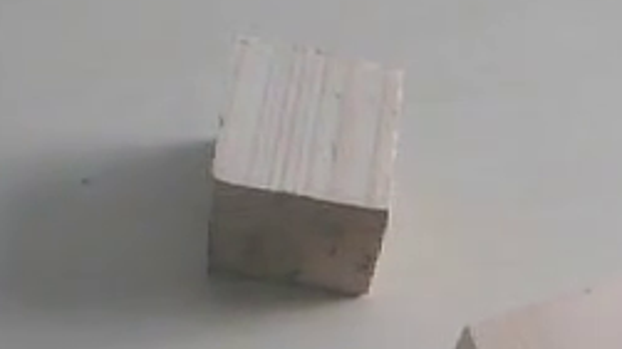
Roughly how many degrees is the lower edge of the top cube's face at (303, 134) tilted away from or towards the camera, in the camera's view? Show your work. Normal (right, down, forward): x=0.10, y=-0.57, z=-0.82
Result: 36° towards the camera.
